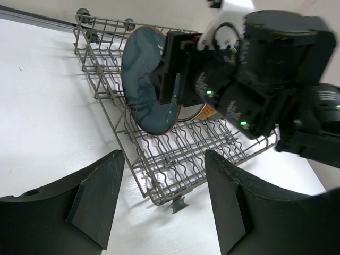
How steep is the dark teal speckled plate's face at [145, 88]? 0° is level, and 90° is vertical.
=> 88 degrees
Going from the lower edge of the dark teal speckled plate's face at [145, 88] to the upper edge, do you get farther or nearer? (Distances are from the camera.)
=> nearer
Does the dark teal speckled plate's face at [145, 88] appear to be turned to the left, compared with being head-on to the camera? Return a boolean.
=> true
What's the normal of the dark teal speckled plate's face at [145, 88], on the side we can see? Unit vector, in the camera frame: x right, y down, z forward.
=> [-0.70, 0.25, -0.67]
